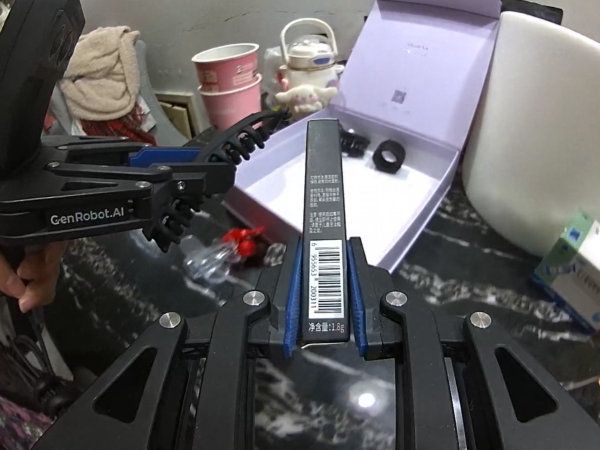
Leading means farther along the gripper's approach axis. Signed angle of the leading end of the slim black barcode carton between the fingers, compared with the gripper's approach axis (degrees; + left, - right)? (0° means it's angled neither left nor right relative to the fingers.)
1
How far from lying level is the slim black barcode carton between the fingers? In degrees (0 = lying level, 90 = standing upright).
13°.
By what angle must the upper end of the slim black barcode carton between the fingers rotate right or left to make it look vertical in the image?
0°.
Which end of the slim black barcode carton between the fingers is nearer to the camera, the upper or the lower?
Lower.
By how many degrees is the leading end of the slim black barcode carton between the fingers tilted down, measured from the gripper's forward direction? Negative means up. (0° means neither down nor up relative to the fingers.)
-35
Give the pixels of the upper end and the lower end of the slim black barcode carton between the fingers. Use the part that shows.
(x=323, y=119) and (x=325, y=342)
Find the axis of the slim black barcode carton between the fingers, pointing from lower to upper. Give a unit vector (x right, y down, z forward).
[0.04, -0.88, 0.48]
